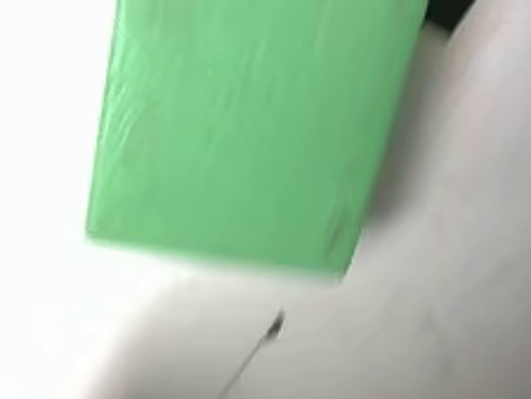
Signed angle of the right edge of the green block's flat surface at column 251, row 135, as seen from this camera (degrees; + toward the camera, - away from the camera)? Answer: -2
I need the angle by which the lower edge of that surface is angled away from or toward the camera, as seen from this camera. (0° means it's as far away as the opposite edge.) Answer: 7° away from the camera
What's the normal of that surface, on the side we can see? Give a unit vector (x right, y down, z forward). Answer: [0.06, 0.18, -0.98]
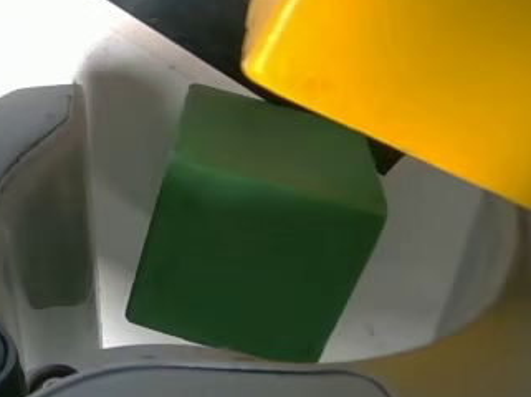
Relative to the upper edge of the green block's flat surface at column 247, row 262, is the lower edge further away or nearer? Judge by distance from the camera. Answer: further away
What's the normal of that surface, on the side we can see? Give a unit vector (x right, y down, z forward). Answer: [-0.02, 0.49, -0.87]
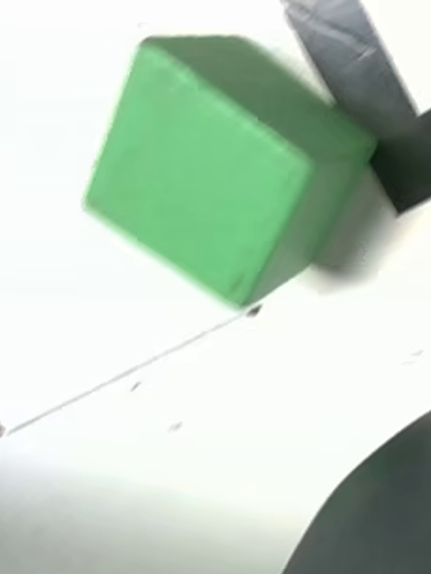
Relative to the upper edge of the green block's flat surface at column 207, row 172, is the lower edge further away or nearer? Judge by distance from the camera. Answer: further away
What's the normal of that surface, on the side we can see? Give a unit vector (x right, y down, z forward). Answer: [-0.49, 0.32, -0.81]
